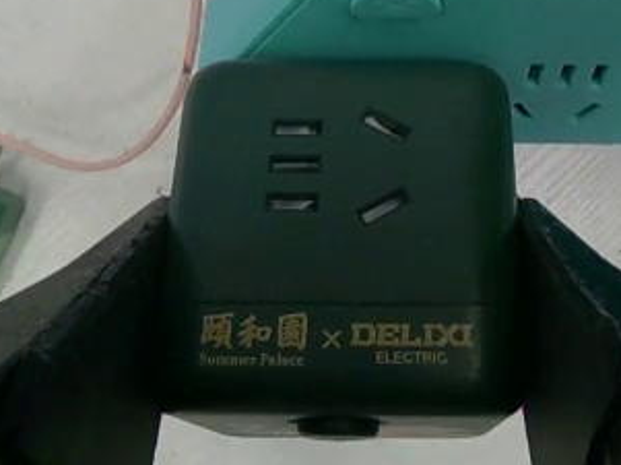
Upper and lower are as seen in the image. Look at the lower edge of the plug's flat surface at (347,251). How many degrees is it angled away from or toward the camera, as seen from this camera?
Toward the camera by 17 degrees
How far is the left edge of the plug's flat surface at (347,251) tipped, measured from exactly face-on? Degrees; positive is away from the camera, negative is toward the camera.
6
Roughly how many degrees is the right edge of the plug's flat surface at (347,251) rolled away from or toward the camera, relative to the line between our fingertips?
Toward the camera by 3 degrees
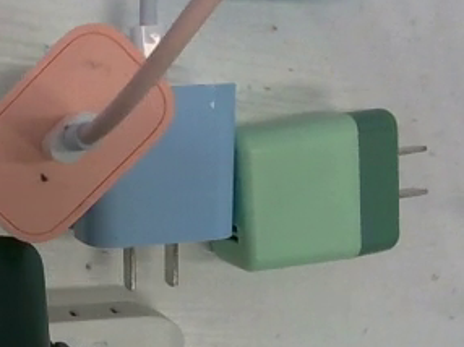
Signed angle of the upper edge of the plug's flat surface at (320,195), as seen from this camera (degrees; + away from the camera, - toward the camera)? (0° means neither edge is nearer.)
-8
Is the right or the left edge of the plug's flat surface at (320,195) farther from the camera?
The right edge
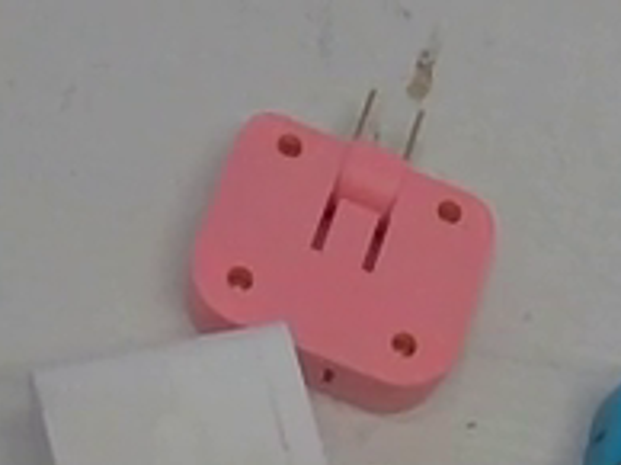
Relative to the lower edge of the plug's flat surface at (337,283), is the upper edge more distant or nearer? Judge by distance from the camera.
More distant
